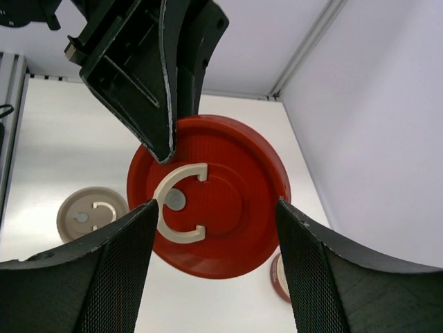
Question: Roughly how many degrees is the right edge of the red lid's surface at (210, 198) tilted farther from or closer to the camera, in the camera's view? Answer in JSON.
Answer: {"direction": "closer", "degrees": 16}

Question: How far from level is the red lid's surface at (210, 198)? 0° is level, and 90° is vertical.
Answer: 54 degrees.

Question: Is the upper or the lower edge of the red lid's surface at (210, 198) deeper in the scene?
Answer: Lower.

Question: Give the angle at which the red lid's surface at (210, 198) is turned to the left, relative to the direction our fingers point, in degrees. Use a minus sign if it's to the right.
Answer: 17

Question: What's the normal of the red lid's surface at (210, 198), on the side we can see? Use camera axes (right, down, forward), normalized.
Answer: [-0.23, 0.20, -0.95]

